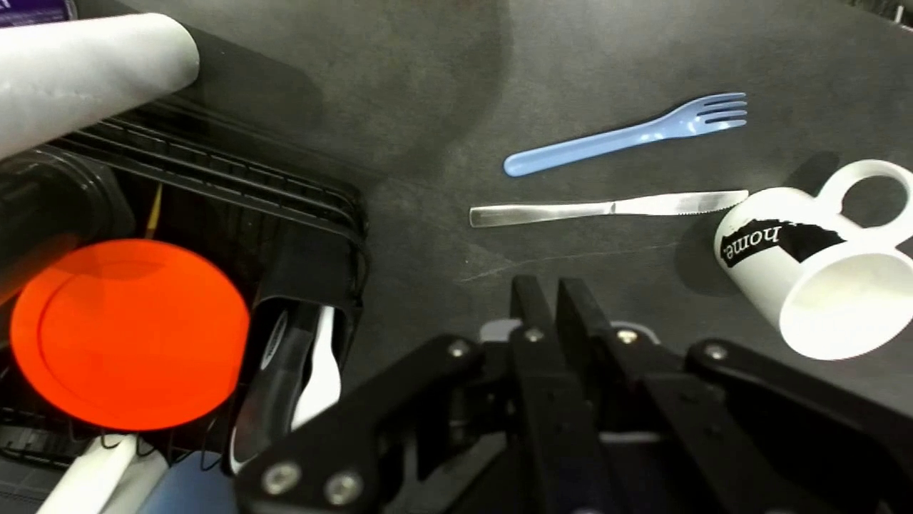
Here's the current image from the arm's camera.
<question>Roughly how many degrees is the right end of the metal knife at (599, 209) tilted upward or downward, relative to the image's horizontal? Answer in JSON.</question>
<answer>{"direction": "up", "degrees": 4}</answer>
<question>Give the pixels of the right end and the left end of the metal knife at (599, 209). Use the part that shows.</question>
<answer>(748, 199) and (469, 217)</answer>
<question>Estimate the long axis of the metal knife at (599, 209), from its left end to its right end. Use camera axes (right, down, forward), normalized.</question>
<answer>(1.00, -0.06, -0.05)</answer>
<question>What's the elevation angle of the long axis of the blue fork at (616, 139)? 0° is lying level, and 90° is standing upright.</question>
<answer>1 degree</answer>
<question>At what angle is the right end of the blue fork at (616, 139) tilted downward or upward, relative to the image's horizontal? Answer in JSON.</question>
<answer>{"direction": "up", "degrees": 15}</answer>
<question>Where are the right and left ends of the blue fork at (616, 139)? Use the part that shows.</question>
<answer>(746, 104) and (504, 169)</answer>
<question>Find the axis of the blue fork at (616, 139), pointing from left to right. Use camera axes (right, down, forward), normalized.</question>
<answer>(0.96, -0.23, -0.16)</answer>
